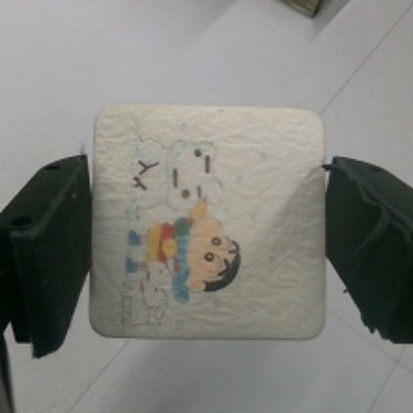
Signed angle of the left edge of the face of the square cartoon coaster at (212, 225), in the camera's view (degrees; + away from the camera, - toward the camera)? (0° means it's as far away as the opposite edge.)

-7

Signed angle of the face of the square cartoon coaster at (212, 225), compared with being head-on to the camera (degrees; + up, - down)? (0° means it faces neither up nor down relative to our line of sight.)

10

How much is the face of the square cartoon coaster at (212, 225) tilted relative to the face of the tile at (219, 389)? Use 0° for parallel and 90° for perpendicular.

12 deg

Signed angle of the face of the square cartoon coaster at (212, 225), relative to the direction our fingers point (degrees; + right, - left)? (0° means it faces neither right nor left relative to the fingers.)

3

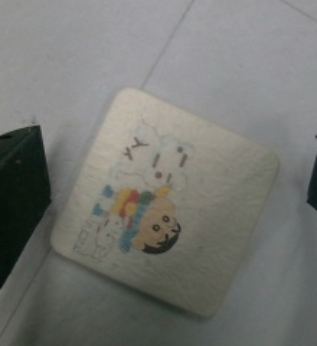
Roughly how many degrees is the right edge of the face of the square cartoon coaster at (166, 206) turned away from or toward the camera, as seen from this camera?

4 deg away

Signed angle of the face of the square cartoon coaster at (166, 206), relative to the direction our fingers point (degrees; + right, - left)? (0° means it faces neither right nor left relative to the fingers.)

3

